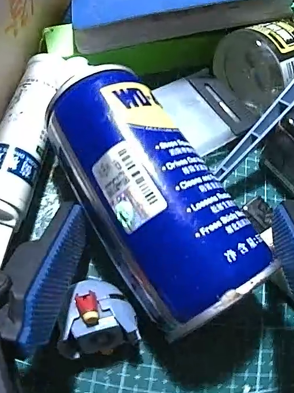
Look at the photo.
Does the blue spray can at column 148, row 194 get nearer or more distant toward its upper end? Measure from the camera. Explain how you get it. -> Ends: upper column 78, row 74; lower column 224, row 311
Axis, lower to upper (right, down, forward): x=-0.50, y=-0.82, z=0.28
Result: more distant
